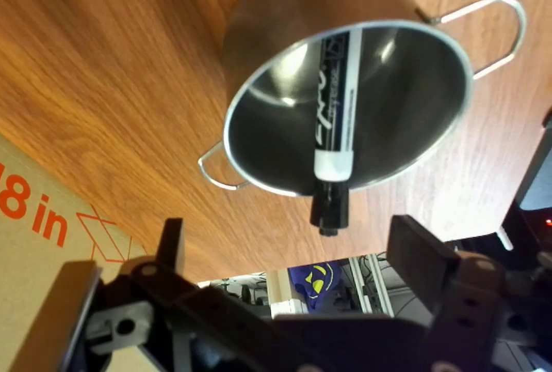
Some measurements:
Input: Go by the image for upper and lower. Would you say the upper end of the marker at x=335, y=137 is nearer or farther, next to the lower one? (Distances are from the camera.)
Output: Nearer.
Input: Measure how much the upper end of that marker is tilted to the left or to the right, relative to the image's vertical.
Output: 3 deg to the right.
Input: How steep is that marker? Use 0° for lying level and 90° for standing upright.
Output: 31 deg.
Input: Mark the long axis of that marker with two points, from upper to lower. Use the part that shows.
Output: x=341, y=30 and x=329, y=236
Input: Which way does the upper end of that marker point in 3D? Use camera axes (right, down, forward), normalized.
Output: [-0.01, -0.91, -0.41]
